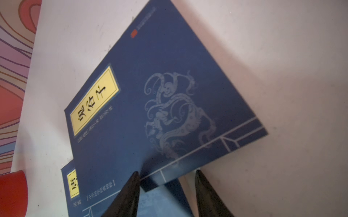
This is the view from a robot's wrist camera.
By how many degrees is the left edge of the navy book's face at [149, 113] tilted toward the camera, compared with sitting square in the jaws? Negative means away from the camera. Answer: -27
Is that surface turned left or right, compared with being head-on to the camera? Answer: Left
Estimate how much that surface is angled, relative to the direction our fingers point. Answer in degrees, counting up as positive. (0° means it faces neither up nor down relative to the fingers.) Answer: 30
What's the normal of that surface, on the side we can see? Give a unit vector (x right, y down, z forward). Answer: x=-0.42, y=-0.06, z=-0.90
